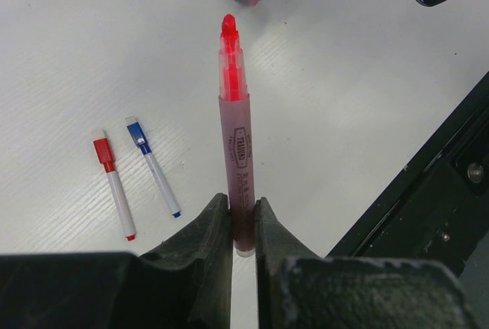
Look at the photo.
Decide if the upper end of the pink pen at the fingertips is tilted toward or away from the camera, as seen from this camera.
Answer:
toward
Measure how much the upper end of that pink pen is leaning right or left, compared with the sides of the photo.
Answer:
left by 5 deg
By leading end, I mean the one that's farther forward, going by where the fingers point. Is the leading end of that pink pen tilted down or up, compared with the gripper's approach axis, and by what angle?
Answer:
up by 69 deg
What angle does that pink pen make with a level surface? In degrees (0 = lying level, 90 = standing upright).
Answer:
32 deg
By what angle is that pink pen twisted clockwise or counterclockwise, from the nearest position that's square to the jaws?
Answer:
counterclockwise by 3 deg
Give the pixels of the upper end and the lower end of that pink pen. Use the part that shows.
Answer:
(227, 14) and (246, 256)
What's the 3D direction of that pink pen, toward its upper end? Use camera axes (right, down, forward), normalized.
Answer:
[-0.06, -0.87, -0.49]
